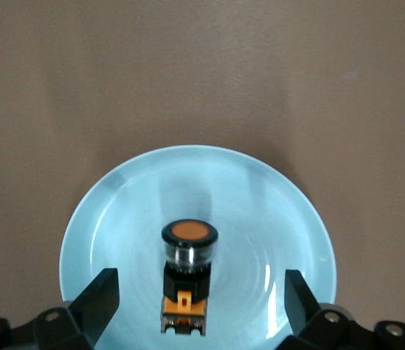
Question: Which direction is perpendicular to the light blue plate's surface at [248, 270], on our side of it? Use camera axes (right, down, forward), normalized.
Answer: (-0.09, 0.14, -0.99)

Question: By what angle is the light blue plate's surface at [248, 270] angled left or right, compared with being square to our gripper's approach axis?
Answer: 2 degrees left

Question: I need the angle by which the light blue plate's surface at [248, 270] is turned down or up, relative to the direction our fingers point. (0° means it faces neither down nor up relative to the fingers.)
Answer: 4 degrees down

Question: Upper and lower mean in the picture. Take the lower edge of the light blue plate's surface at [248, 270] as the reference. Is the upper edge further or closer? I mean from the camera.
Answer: closer

